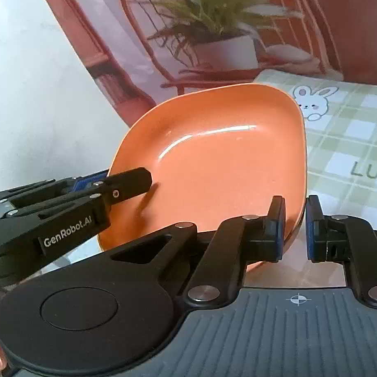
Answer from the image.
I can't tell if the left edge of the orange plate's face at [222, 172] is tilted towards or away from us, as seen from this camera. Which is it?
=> away from us
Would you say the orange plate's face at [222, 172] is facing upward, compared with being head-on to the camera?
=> yes
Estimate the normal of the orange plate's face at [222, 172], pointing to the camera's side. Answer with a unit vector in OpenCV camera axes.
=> x=-0.47, y=-0.51, z=-0.72
